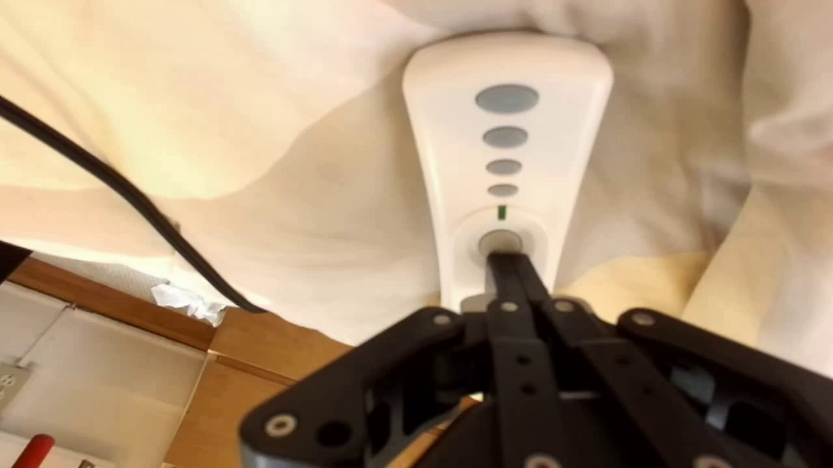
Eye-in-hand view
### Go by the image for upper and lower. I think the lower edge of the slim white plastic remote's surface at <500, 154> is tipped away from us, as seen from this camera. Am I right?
Yes

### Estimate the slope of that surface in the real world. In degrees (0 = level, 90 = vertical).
4 degrees

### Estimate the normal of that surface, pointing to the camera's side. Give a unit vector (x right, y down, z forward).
[-0.03, 0.74, -0.68]

